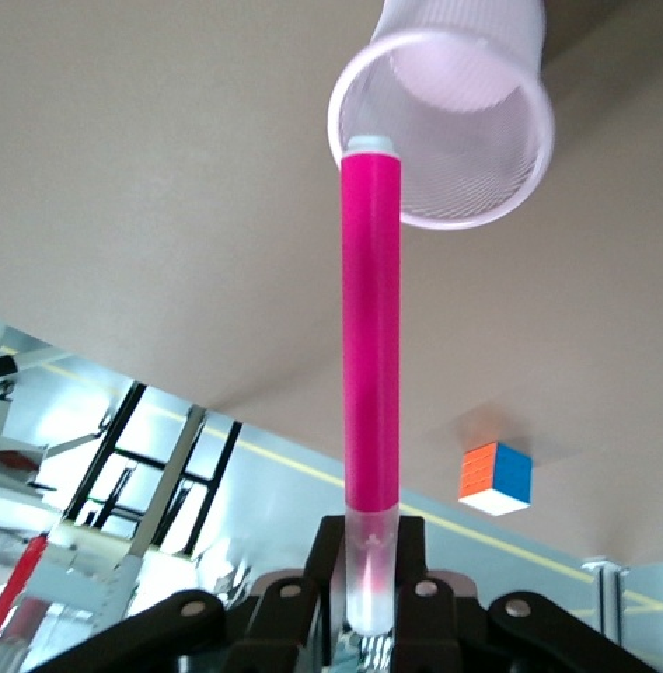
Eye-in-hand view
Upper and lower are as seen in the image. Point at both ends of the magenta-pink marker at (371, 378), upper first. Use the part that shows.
(369, 136) and (374, 634)

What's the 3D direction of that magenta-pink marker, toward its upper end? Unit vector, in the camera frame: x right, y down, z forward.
(-0.03, -0.98, -0.22)

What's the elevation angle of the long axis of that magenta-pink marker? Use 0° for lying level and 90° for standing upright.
42°

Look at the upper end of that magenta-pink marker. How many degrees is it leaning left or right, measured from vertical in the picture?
1° left

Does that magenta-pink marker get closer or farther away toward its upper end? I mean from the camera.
closer

